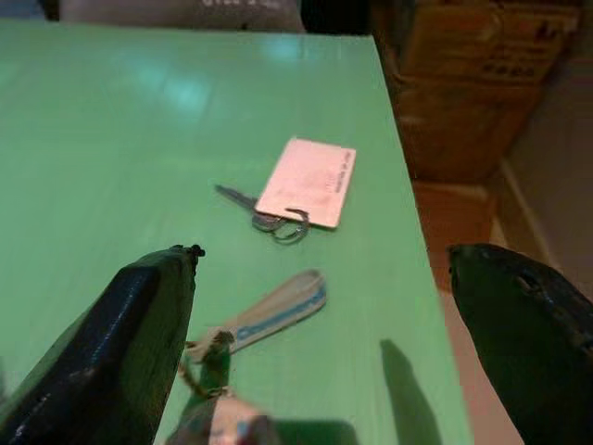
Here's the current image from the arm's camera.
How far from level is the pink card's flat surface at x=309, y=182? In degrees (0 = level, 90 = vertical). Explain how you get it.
Normal (right, down, forward): (0.03, -0.67, -0.74)
Up: (0.01, -0.66, -0.75)
Result: 1°
